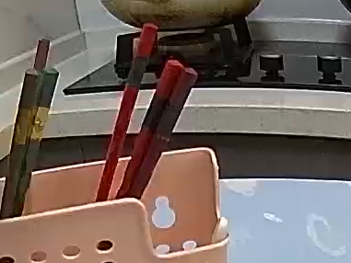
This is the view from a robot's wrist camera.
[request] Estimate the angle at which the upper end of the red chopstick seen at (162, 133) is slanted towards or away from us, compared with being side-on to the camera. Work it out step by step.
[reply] Ends: upper (192, 67); lower (133, 199)
Axis, lower to upper (right, down, forward): x=0.39, y=-0.86, z=-0.32
Result: Towards by 20 degrees
